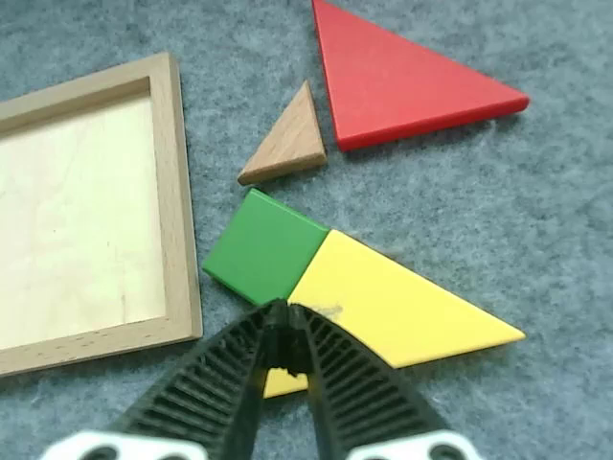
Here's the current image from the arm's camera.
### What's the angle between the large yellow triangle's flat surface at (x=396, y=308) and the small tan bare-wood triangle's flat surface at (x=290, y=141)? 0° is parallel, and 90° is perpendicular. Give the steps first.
Normal (right, down, forward): x=-0.22, y=-0.26, z=-0.94
Other normal: x=-0.22, y=-0.34, z=-0.91
Result: 4 degrees.

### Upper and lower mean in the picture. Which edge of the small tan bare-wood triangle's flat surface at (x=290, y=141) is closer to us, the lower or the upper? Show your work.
Normal (right, down, forward): x=-0.22, y=-0.34, z=-0.91
Result: Lower.

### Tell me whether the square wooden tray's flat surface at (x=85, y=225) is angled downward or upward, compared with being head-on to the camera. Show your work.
Normal (right, down, forward): x=-0.23, y=-0.27, z=-0.94
Result: Up.

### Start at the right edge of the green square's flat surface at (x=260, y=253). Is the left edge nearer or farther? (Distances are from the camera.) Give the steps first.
Normal (right, down, forward): x=-0.24, y=-0.28, z=-0.93
Result: Farther.

